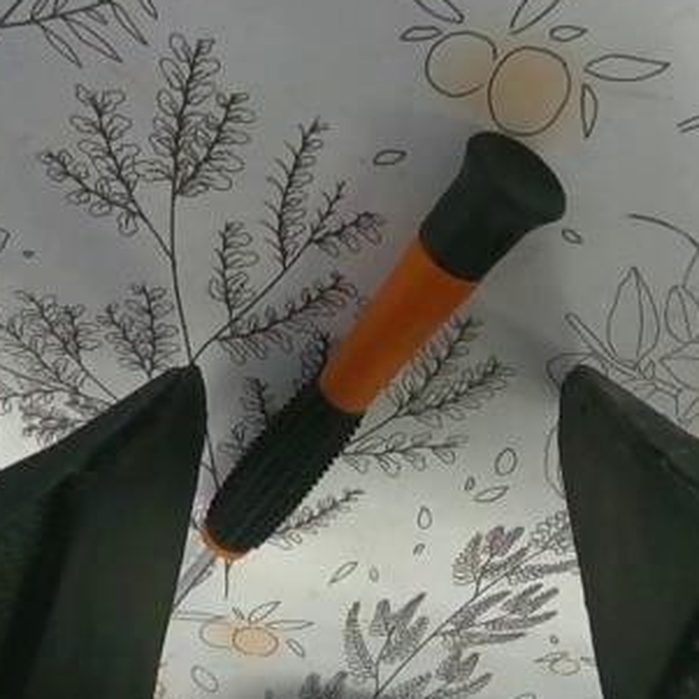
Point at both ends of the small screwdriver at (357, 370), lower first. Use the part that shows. (174, 602) and (531, 151)
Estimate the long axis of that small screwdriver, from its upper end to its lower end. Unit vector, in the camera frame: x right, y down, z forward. x=-0.49, y=0.64, z=0.59
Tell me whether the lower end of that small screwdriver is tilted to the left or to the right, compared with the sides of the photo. to the left
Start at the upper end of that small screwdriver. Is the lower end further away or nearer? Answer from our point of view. further away
